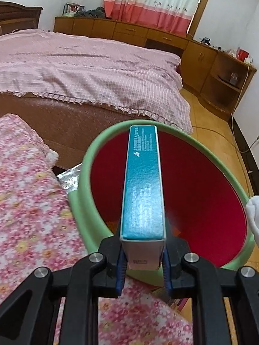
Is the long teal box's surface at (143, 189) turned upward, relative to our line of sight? Yes.
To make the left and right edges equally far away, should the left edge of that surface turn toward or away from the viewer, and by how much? 0 degrees.
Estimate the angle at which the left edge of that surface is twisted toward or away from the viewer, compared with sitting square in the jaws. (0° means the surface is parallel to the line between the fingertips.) 0 degrees.
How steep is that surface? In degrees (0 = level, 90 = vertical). 16 degrees.
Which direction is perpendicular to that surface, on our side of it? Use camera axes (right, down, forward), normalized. x=-0.06, y=-0.70, z=-0.71
